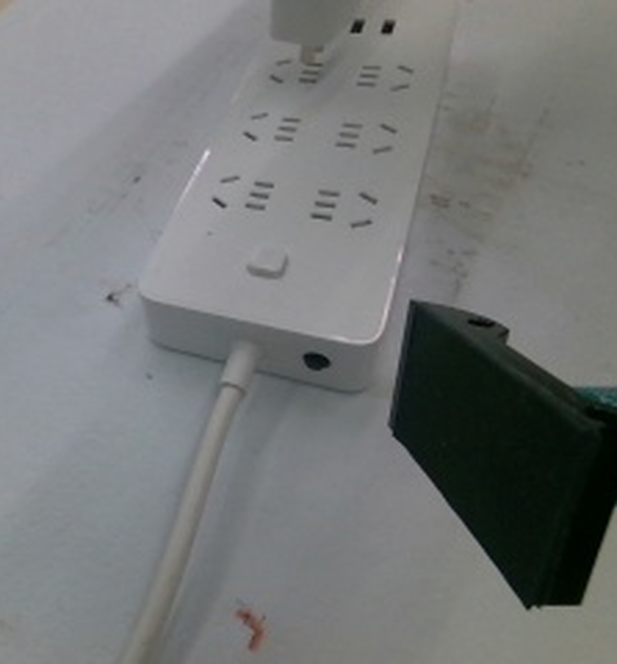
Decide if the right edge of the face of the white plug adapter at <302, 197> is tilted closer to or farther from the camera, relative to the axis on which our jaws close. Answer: closer
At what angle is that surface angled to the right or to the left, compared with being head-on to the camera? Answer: 2 degrees right
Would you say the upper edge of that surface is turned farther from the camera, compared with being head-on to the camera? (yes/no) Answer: yes
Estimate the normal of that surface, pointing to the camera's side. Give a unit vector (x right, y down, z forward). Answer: x=0.05, y=-0.58, z=-0.81
